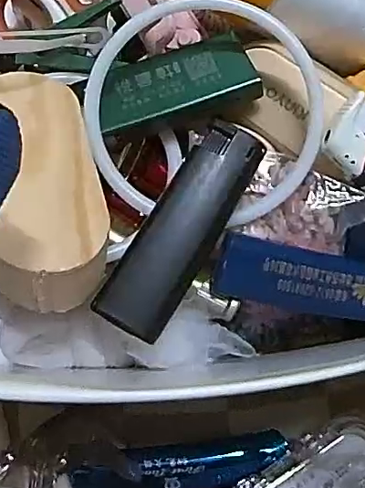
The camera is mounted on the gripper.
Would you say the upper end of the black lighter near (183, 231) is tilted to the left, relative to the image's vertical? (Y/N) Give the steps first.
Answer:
Ends: upper (242, 127); lower (123, 331)
Result: N
